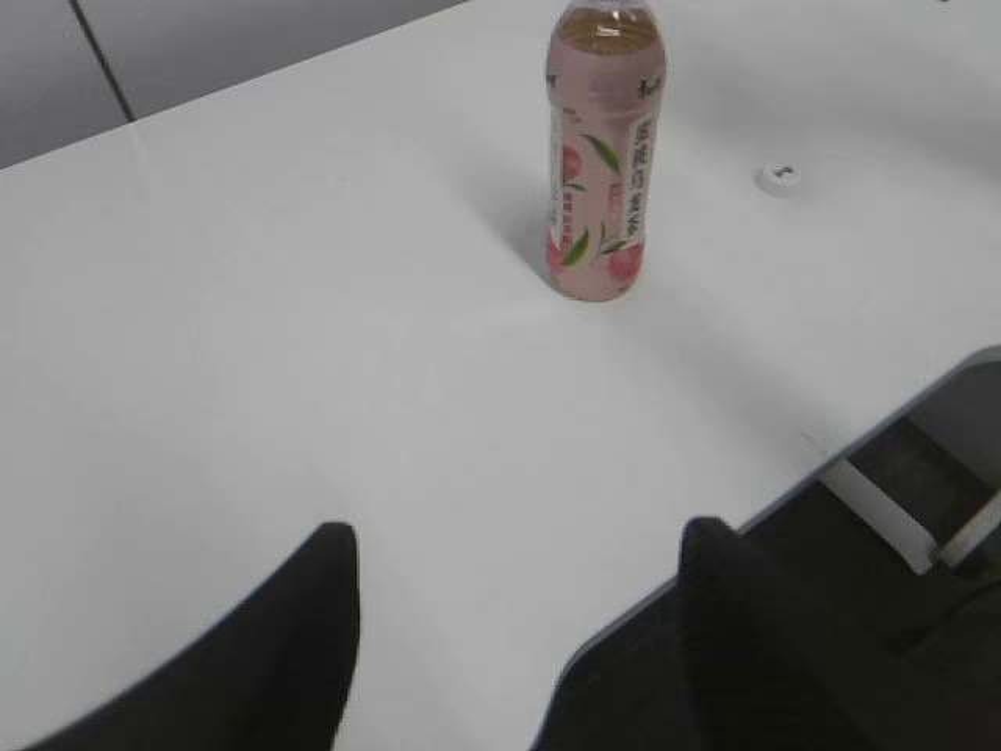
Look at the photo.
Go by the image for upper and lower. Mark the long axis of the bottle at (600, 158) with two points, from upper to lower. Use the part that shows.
(611, 0) and (590, 300)

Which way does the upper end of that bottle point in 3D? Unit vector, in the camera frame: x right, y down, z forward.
x=-0.03, y=-0.68, z=-0.73

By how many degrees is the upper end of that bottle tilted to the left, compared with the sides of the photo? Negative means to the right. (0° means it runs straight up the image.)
-4

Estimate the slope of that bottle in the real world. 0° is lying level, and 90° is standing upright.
86°

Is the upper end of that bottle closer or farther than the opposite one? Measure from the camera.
closer

